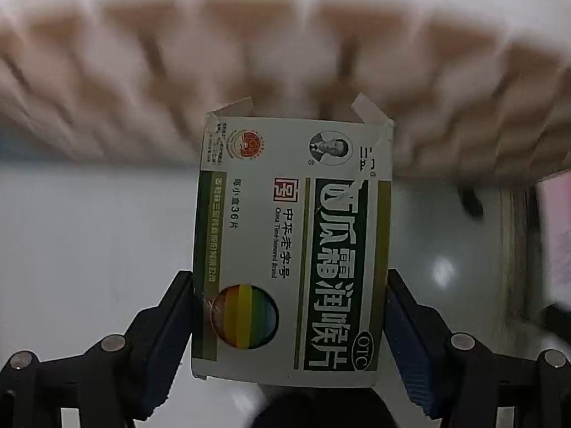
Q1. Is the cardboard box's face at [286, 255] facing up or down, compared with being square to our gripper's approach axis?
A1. Up

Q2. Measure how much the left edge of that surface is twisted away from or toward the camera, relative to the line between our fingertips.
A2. Away from the camera by 2°

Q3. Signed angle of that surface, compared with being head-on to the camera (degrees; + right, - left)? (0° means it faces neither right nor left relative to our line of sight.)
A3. -1

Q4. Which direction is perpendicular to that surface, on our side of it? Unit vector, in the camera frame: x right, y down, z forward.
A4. (-0.02, -0.05, -1.00)

